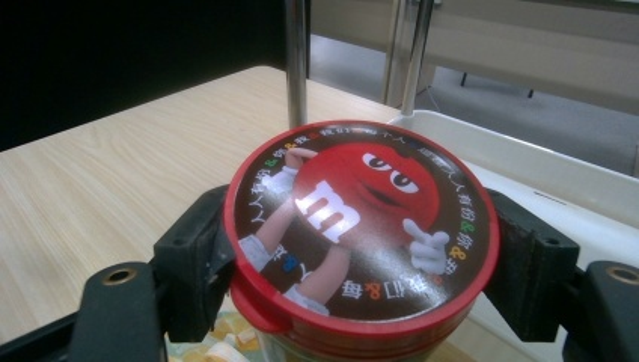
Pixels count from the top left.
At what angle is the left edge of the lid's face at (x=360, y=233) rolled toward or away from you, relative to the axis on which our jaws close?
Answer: 2 degrees toward me
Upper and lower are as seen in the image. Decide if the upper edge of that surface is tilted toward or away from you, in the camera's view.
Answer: Away from me
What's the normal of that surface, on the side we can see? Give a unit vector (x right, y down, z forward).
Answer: (0.05, -0.68, -0.73)
